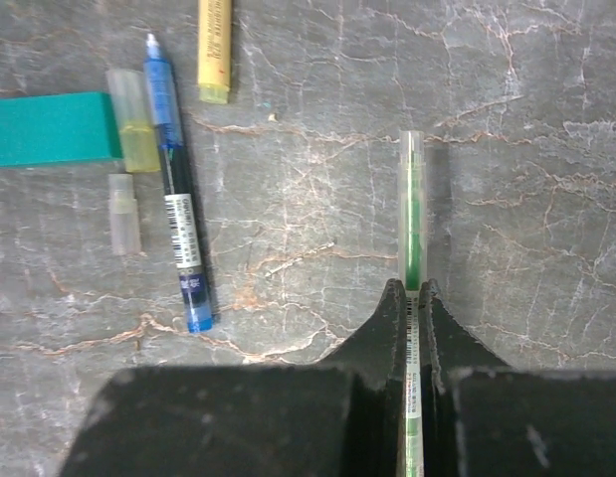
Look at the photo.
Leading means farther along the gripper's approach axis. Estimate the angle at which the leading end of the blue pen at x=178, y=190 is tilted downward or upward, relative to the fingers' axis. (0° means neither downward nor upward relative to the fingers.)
Up by 45 deg
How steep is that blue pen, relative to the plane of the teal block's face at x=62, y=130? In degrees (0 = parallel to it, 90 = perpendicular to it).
2 deg
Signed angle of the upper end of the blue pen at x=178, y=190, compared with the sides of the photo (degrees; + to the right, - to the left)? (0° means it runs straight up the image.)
-9
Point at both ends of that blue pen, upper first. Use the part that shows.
x=153, y=34 and x=201, y=331
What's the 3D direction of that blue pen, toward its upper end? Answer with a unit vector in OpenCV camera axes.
x=-0.13, y=-0.99, z=-0.06
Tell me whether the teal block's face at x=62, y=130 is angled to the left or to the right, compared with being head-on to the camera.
Left
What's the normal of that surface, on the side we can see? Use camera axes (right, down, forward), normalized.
x=-0.25, y=0.13, z=-0.96
